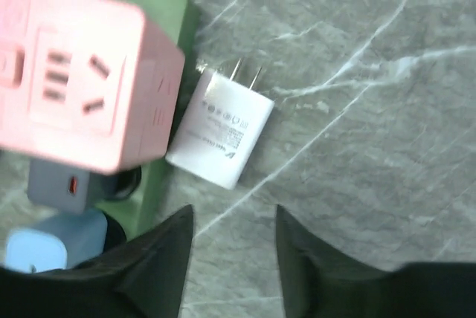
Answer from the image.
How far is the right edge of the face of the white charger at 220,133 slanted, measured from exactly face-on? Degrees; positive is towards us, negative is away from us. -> 5
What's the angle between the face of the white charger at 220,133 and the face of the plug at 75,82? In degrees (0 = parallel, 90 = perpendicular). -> 3 deg
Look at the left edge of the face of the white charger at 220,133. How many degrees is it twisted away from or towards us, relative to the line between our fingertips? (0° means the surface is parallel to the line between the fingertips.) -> 0 deg
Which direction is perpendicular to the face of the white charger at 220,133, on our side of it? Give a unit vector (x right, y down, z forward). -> [-0.03, 0.09, -1.00]
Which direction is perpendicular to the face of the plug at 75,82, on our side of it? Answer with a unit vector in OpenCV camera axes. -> [-0.03, 0.13, -0.99]
